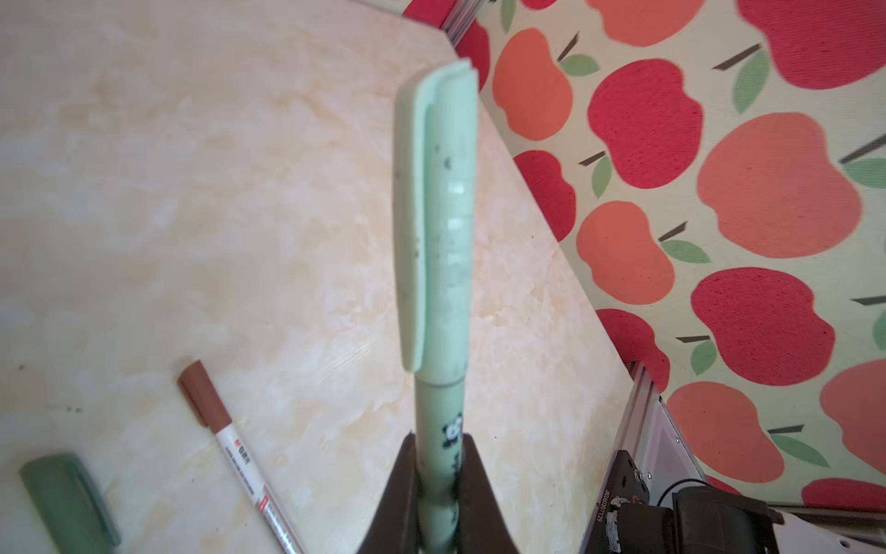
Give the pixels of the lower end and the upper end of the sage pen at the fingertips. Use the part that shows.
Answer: (439,553) and (432,60)
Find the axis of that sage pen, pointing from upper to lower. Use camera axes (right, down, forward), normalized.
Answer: (0.01, 0.94, 0.34)
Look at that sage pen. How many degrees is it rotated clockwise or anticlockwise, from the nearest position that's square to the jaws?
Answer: anticlockwise by 1°
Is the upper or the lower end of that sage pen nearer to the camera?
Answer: the upper end
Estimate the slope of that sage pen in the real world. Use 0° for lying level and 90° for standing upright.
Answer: 35°
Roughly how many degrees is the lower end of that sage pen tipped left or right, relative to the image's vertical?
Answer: right by 1°
